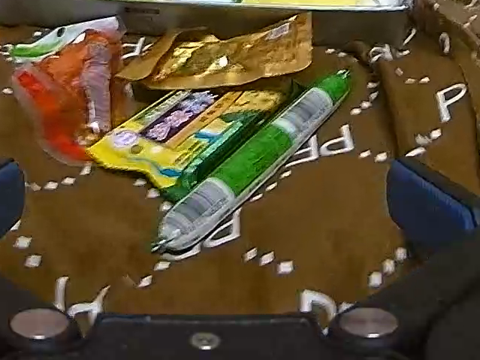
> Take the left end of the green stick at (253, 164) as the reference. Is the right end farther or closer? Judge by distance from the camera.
farther
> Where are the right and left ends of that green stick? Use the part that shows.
(349, 72) and (155, 252)
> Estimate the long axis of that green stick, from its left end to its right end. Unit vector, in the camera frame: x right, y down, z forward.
(0.60, -0.56, 0.57)
